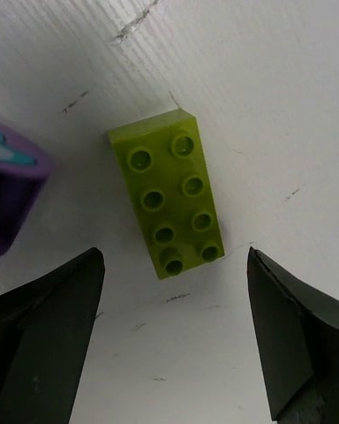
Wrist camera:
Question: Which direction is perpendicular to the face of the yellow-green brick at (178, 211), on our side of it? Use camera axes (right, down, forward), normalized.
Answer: (0.25, 0.41, -0.88)

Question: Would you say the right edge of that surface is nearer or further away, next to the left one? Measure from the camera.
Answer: Further away

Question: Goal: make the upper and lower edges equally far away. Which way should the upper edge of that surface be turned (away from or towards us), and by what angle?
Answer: Turn it away from us by 25 degrees

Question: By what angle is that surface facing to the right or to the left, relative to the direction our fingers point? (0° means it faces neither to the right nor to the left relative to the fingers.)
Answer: Right by 19 degrees

